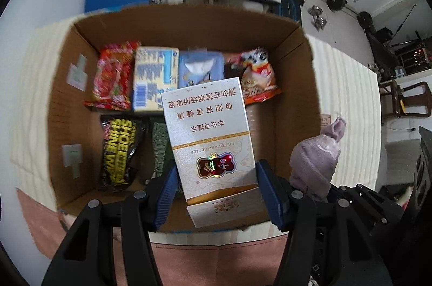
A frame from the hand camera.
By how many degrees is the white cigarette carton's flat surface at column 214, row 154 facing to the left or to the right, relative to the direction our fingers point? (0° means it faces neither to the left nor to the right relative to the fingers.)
4° to the right.
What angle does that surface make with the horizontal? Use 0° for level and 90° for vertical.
8°.
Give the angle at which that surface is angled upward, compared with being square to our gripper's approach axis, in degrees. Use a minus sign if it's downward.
14
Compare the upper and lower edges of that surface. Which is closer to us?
The upper edge.
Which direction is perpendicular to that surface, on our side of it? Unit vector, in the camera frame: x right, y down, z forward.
x=0.08, y=0.17, z=-0.98
